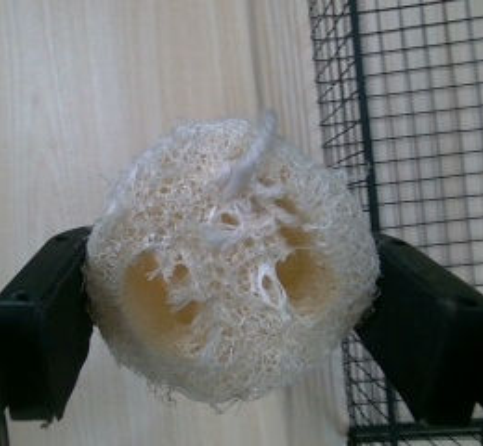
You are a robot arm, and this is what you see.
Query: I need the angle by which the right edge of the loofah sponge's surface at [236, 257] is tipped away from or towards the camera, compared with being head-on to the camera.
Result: Away by 3 degrees
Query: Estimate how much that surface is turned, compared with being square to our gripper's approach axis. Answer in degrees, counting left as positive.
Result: 4
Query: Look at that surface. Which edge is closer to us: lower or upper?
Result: Upper
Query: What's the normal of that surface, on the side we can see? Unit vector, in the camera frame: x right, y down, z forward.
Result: x=0.06, y=0.30, z=-0.95
